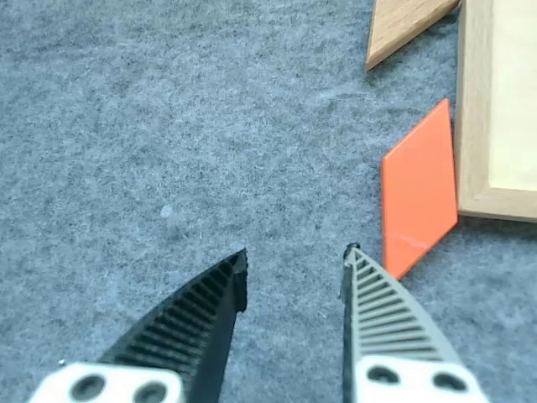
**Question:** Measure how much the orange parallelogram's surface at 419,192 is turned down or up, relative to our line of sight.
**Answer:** 14° up

